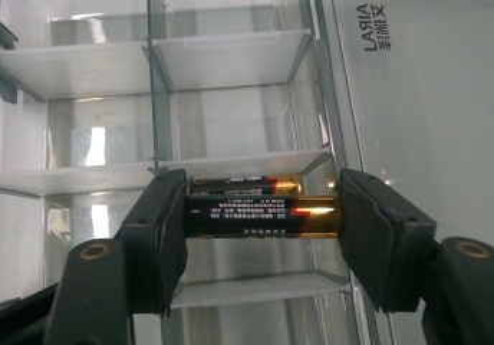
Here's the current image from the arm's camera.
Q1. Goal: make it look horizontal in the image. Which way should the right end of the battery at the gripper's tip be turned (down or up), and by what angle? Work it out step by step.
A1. Ends: right (341, 218); left (184, 216)
Result: Turn it 1 degree up.

